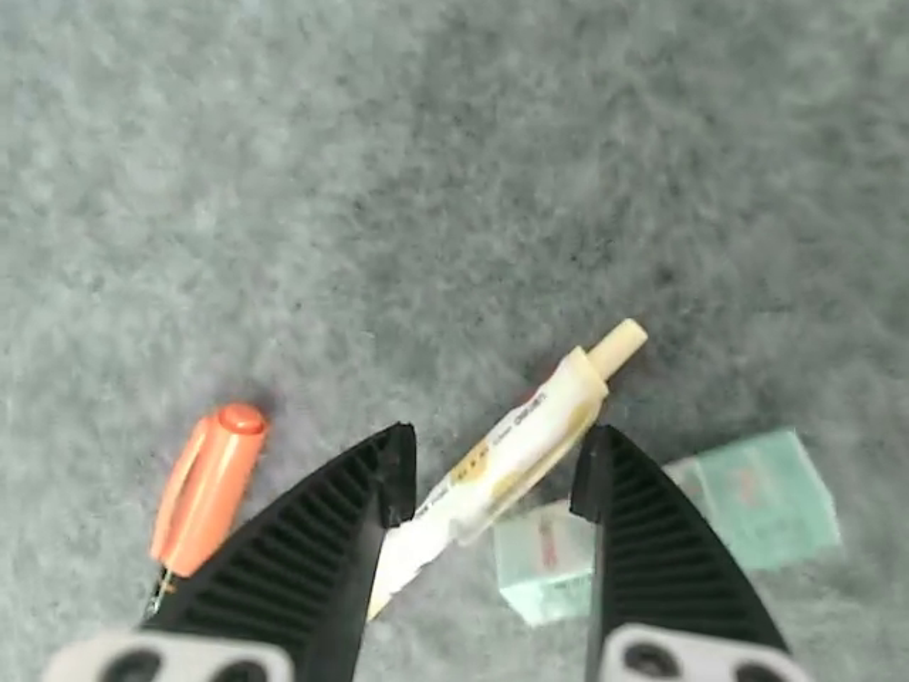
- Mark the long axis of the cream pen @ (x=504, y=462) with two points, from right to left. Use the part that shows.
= (x=641, y=327) and (x=359, y=606)
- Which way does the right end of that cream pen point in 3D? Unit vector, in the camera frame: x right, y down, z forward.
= (0.64, -0.71, -0.29)
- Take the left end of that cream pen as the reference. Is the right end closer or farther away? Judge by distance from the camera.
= closer
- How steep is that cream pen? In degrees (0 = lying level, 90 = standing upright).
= 1 degree
